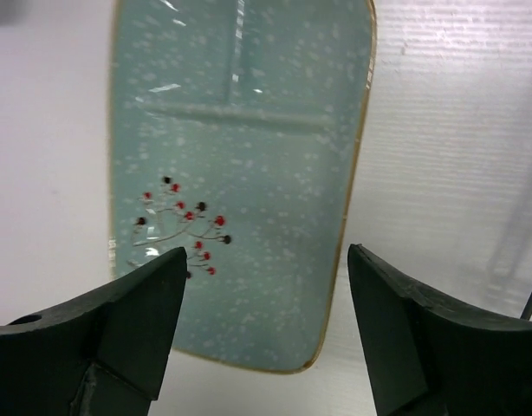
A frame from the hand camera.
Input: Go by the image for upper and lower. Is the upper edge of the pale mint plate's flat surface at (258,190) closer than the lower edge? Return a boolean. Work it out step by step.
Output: Normal (right, down, forward): x=-0.21, y=0.20, z=-0.96
Result: True
